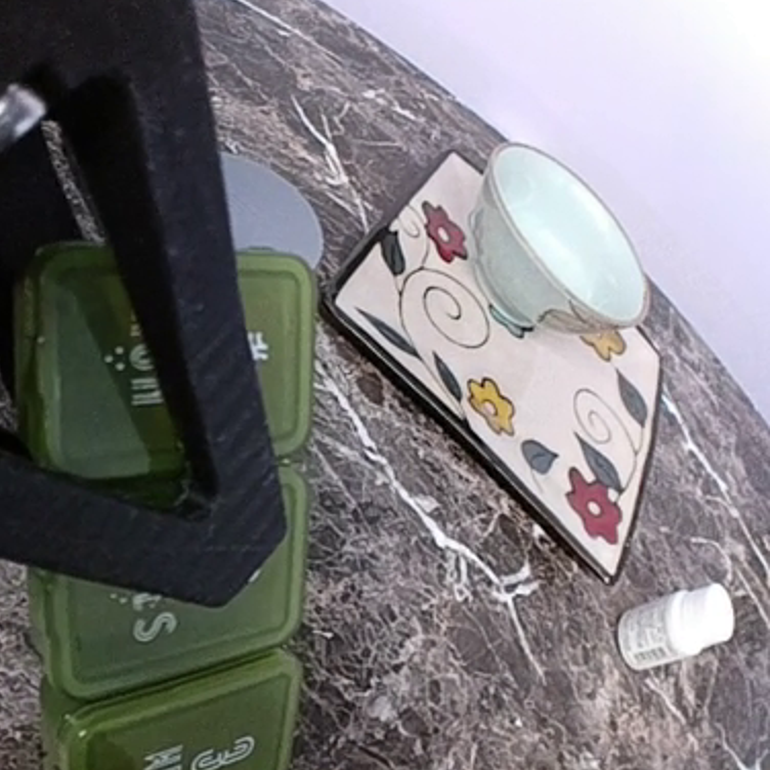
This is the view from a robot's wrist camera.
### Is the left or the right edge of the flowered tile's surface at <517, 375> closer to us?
left

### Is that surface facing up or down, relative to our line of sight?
up

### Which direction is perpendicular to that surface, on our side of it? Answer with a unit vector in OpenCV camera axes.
x=0.54, y=-0.48, z=-0.69

